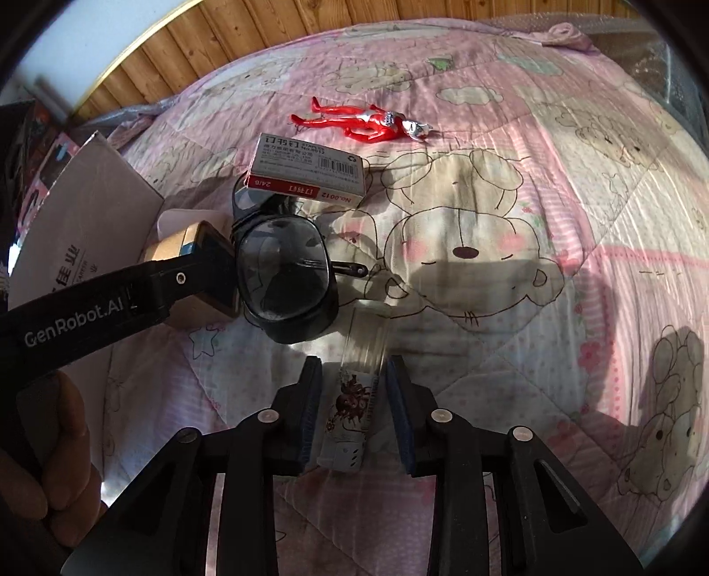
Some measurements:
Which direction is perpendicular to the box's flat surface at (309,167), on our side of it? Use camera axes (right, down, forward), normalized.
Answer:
x=0.43, y=-0.31, z=-0.85
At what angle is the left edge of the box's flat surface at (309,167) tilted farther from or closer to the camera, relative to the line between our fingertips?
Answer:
25 degrees closer
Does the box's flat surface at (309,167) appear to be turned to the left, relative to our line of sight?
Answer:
No
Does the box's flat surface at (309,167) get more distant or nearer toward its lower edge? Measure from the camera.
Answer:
Nearer
